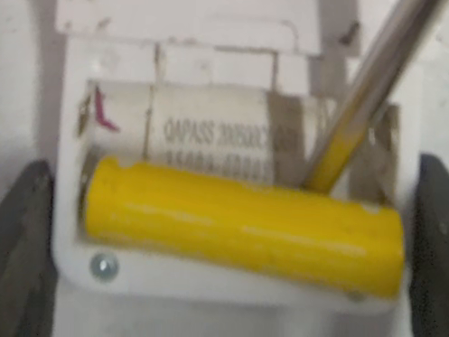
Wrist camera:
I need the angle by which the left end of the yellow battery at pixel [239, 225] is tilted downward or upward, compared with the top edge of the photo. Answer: 12 deg upward
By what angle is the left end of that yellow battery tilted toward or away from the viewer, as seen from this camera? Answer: 4 deg toward the viewer
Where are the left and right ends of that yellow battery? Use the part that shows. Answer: [86, 190] and [403, 260]
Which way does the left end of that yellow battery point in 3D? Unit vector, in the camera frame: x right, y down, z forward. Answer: (-0.99, -0.17, -0.03)
